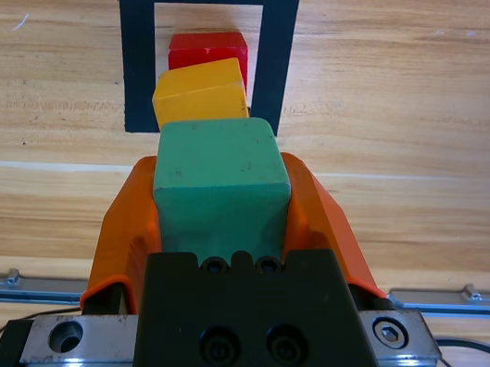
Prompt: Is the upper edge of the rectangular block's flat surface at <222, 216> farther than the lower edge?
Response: No

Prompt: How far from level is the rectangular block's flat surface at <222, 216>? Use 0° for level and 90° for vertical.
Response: 2 degrees

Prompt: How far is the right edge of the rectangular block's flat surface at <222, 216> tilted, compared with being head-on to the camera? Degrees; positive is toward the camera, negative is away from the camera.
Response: -4

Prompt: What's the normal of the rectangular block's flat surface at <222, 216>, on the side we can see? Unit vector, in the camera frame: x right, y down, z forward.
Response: x=0.11, y=0.58, z=-0.81

